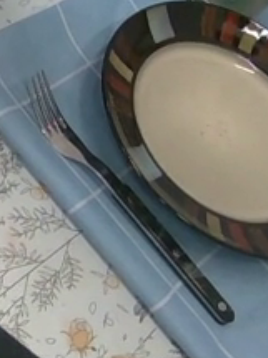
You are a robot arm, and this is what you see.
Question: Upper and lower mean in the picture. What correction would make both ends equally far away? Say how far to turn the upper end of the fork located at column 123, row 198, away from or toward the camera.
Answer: 0°

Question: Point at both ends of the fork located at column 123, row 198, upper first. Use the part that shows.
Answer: column 21, row 88 and column 235, row 319

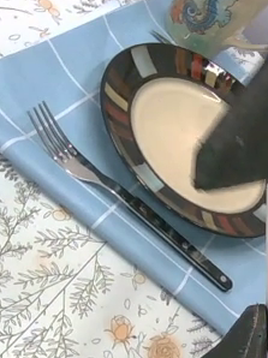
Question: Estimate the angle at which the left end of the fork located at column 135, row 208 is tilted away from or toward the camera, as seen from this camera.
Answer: 0°

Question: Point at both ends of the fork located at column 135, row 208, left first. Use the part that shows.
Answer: column 22, row 118 and column 233, row 285

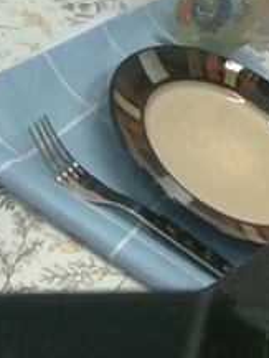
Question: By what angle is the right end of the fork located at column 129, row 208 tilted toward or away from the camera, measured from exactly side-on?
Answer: 4° toward

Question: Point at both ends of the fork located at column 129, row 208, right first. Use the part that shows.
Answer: column 231, row 271 and column 19, row 139

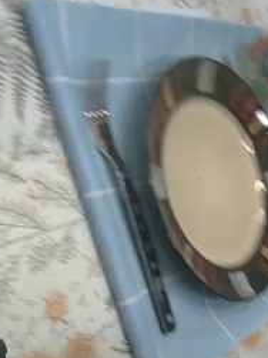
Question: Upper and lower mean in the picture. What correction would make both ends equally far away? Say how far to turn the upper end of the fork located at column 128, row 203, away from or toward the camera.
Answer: 0°

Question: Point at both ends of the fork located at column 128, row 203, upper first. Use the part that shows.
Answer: column 81, row 65 and column 173, row 331

